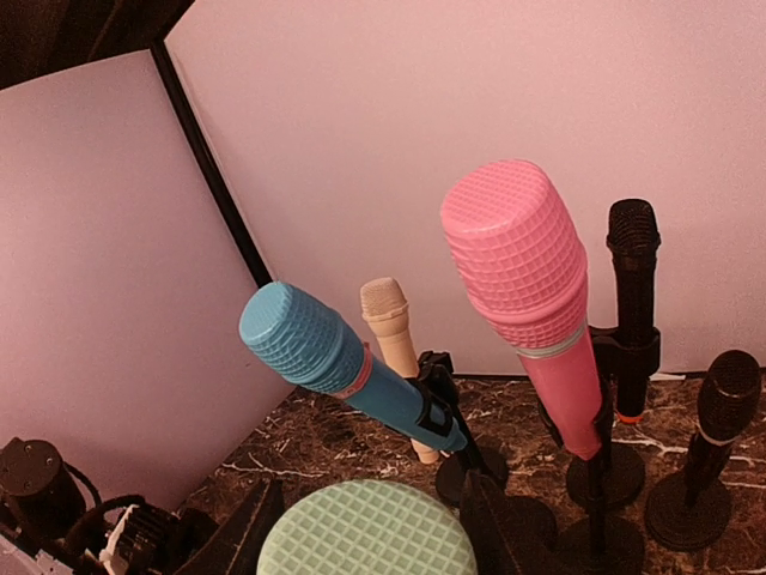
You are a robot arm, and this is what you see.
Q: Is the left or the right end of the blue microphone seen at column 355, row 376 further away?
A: the right end
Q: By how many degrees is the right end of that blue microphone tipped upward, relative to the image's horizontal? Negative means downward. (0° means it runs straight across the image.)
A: -33
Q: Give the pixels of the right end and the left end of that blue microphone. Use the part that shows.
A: column 465, row 445 and column 248, row 302
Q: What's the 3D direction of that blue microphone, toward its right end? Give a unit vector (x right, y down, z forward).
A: x=0.52, y=0.53, z=0.67
